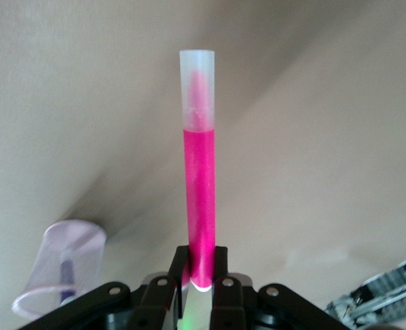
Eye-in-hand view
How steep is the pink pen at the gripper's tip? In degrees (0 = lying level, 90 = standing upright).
23 deg
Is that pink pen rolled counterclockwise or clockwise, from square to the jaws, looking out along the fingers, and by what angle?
0 deg
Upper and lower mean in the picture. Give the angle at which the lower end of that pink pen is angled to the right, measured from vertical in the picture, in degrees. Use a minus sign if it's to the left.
2
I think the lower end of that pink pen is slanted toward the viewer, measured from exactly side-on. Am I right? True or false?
False
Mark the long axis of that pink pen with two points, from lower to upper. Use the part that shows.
(203, 291) and (195, 50)
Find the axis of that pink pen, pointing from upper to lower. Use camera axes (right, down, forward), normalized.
[0.03, 0.95, 0.32]
